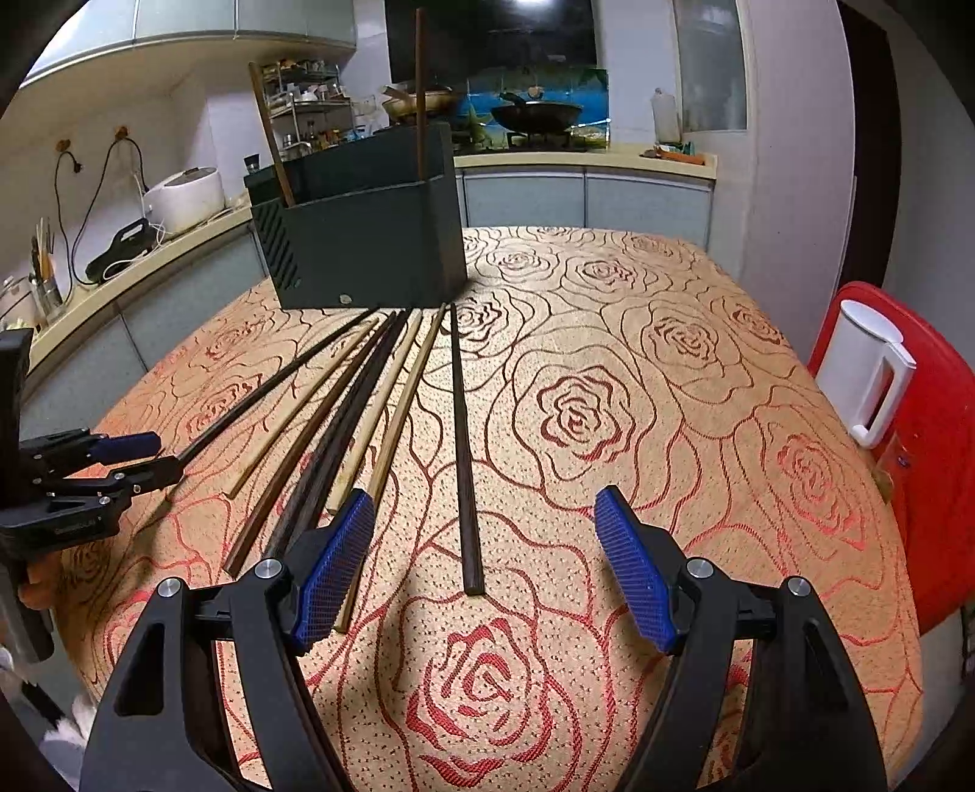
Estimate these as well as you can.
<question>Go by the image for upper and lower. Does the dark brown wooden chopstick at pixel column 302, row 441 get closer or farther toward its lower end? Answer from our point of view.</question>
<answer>closer</answer>
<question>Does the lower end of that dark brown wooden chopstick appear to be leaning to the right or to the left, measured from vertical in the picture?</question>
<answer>left</answer>
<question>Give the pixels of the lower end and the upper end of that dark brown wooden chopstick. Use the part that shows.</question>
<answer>column 228, row 573 and column 391, row 315</answer>
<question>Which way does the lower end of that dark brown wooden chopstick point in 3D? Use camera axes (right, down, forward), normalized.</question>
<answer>[-0.15, 0.63, -0.76]</answer>
